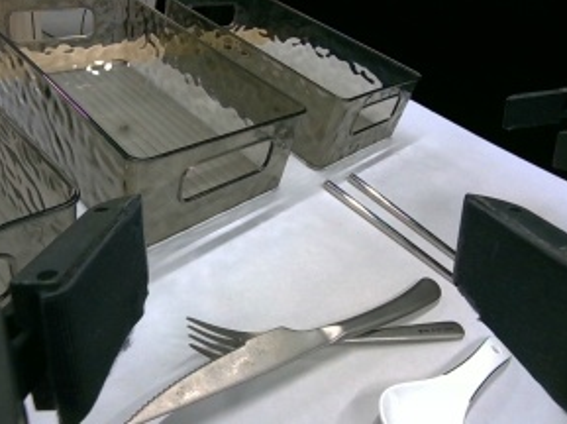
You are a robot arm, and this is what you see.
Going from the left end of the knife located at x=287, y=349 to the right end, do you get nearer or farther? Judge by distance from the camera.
Farther.
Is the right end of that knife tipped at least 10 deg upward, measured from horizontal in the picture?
Yes.
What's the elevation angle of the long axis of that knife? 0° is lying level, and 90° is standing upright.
5 deg.
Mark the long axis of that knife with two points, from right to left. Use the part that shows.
x=440, y=290 and x=123, y=411
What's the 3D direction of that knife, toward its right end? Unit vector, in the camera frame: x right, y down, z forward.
[0.79, -0.12, 0.60]
